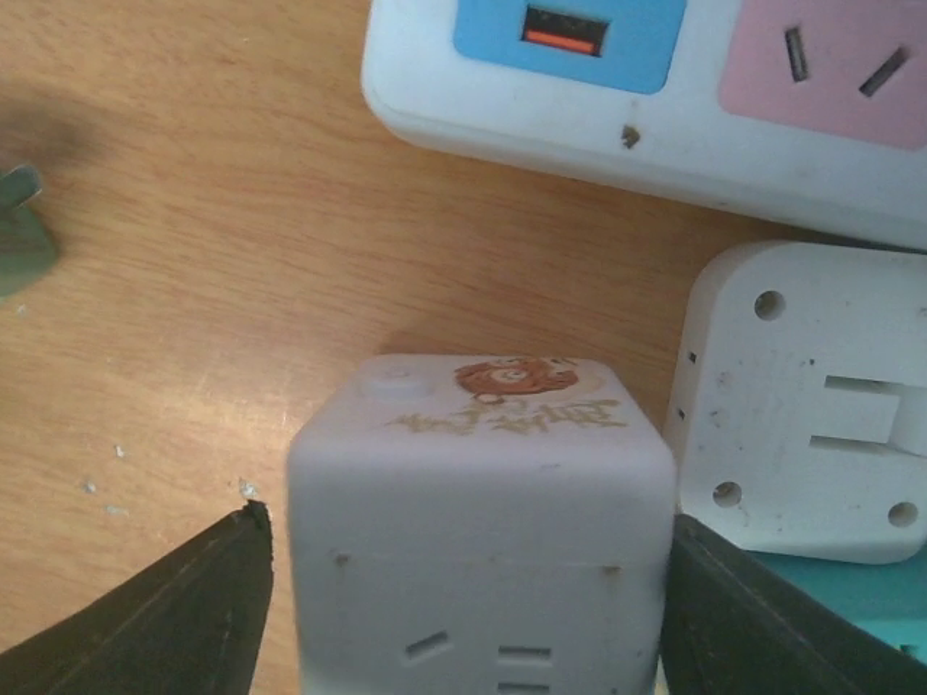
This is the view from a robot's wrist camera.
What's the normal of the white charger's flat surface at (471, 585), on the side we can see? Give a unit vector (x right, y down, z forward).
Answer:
[-0.04, 0.23, -0.97]
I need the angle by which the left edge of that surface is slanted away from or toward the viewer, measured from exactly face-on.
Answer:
2° away from the viewer
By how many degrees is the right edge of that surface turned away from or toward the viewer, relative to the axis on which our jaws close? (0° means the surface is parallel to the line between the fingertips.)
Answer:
2° toward the viewer
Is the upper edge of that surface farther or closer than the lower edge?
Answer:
Closer
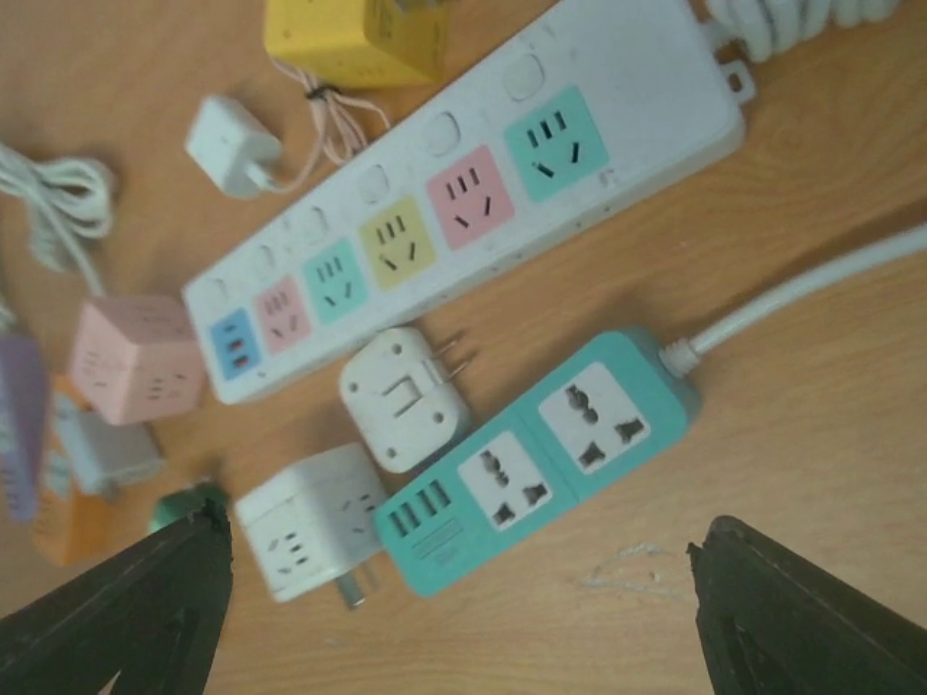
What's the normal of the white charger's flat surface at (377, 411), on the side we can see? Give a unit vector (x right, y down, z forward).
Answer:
[-0.49, 0.07, -0.87]
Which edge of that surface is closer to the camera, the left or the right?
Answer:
The right edge
